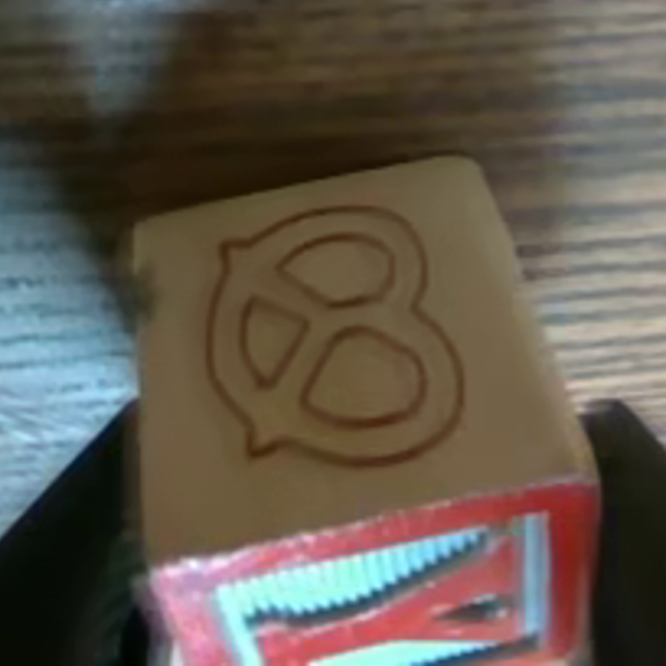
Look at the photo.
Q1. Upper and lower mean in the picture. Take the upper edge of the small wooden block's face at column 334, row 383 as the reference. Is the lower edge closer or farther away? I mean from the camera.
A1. closer

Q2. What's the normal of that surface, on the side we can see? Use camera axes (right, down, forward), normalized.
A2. (-0.10, -0.52, -0.85)

